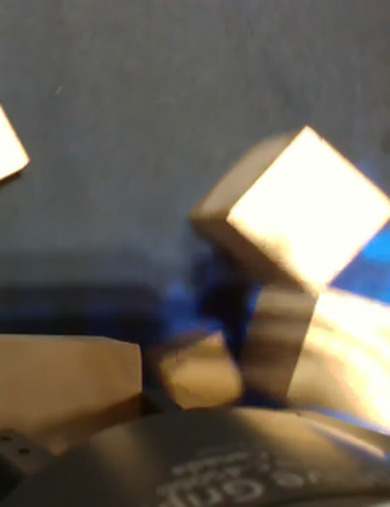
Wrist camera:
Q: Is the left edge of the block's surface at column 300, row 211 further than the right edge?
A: no
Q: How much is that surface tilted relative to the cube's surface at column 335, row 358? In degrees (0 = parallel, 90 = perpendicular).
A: 0 degrees
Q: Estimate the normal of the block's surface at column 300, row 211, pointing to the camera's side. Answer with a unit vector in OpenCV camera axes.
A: x=0.34, y=0.06, z=-0.94
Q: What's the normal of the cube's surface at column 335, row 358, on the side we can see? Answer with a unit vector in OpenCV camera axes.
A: x=0.35, y=0.07, z=-0.93
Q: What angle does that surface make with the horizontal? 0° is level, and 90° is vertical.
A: 1 degree
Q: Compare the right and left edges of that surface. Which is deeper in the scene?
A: right
